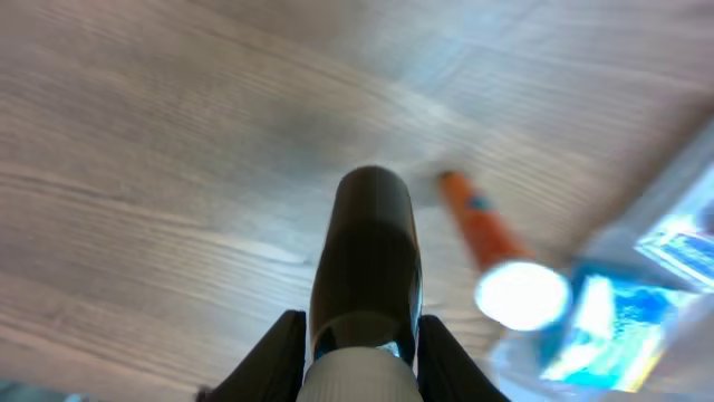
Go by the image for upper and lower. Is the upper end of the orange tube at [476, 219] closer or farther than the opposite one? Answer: farther
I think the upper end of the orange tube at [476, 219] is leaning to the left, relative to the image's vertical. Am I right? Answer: yes
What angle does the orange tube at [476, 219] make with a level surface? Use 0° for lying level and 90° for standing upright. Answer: 90 deg
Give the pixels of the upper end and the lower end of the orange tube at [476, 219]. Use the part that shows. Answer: [446, 171] and [508, 270]
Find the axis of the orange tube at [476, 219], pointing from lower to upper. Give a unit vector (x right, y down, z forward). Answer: (0.03, -0.40, 0.92)
